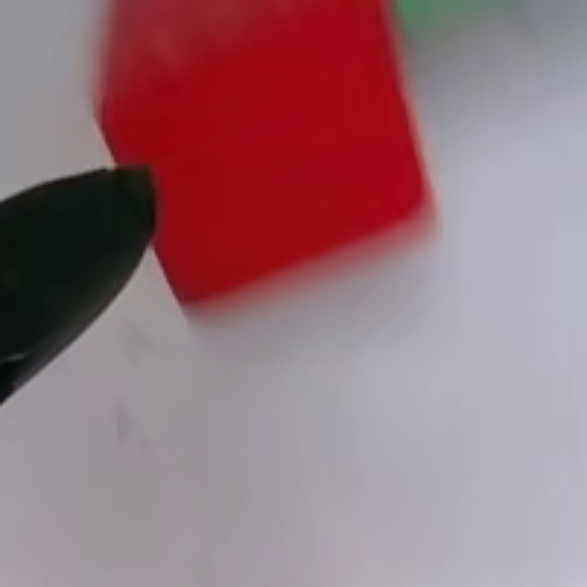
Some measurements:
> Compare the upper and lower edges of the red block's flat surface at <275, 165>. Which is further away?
the lower edge
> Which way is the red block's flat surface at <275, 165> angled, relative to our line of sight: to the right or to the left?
to the right
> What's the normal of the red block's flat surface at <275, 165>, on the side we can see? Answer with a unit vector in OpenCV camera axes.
(0.13, 0.61, -0.78)
